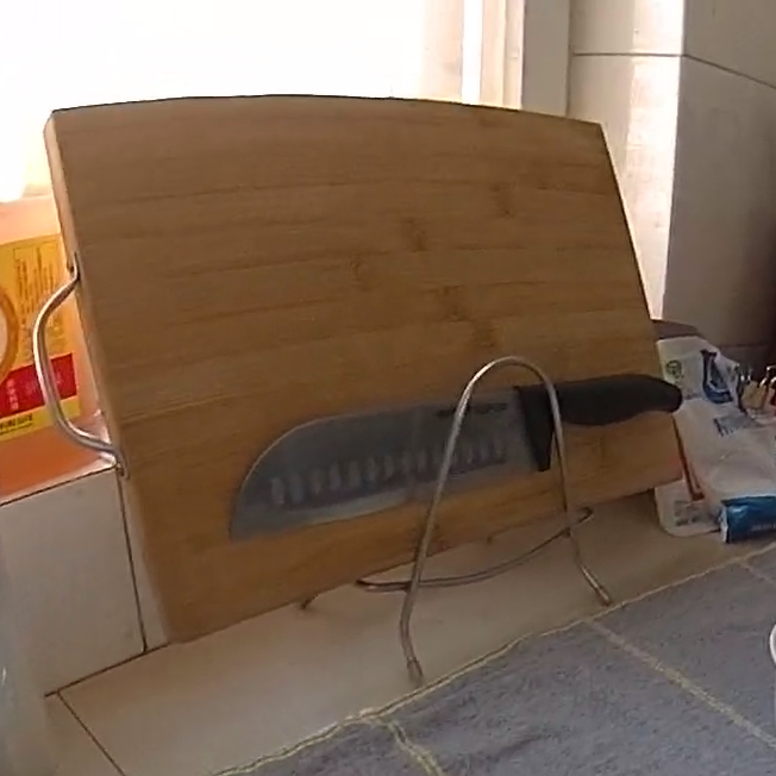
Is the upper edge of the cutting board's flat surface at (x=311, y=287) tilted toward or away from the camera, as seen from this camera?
Away
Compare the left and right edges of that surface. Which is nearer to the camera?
Left
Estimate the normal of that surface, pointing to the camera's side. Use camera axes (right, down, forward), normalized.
(0.57, -0.19, -0.80)
